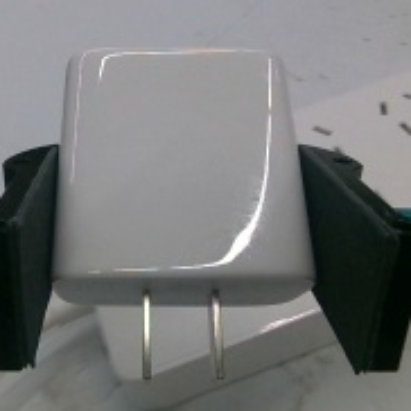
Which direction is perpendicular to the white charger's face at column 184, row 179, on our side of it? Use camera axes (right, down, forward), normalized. [0.13, -0.37, -0.92]
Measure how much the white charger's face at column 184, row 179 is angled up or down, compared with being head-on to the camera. Up by 25°.
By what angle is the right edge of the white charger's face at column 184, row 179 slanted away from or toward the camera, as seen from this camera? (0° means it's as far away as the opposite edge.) Away by 6°.
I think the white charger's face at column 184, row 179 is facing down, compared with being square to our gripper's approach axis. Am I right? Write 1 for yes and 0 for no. 0
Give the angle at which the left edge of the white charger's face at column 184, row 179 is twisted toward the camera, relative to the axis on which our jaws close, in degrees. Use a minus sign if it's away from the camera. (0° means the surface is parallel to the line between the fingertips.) 0
